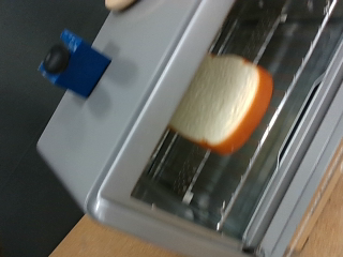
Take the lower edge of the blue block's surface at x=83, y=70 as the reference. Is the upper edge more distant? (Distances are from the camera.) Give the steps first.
Normal (right, down, forward): x=0.61, y=0.47, z=-0.64
Result: No
